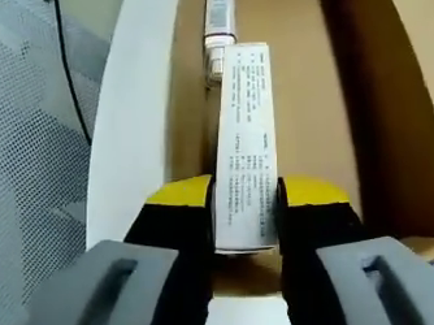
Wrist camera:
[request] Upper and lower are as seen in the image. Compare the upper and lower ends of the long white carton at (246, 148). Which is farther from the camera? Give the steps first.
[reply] Ends: upper (250, 43); lower (243, 252)
Axis, lower to upper (right, down, forward): [0.09, -0.91, 0.40]
Result: upper
